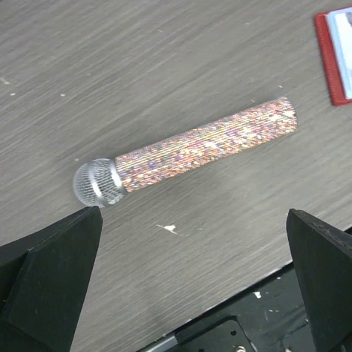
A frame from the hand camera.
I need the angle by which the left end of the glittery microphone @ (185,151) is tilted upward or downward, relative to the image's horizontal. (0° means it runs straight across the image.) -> 21 deg down
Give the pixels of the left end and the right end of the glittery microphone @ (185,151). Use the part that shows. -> (75,194) and (293,109)
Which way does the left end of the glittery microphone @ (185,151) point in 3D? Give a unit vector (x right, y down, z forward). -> x=-0.93, y=0.37, z=0.04
